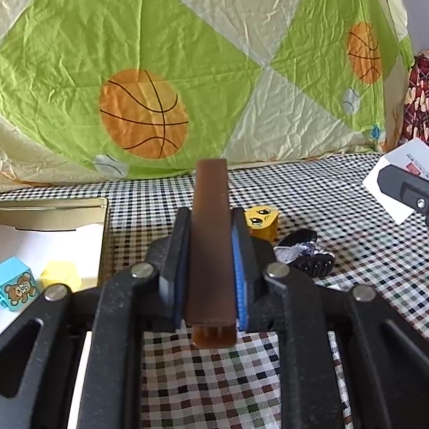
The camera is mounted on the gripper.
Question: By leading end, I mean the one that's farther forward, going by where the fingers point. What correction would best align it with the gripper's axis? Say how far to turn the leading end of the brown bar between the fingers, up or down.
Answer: turn it down by 18°

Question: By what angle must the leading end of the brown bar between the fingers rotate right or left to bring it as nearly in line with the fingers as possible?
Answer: turn it left by 1°

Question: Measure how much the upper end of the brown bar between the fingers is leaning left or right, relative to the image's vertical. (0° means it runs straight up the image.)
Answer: right by 1°

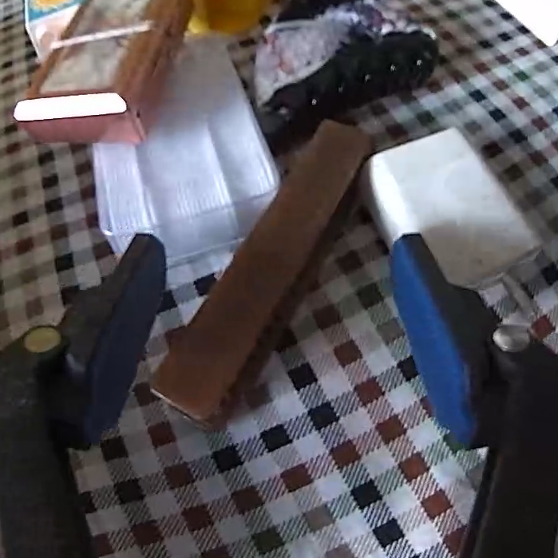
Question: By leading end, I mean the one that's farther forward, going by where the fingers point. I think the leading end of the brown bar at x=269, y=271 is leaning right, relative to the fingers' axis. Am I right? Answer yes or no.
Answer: yes

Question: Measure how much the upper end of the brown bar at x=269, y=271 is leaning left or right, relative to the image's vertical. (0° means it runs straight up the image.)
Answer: right by 31°

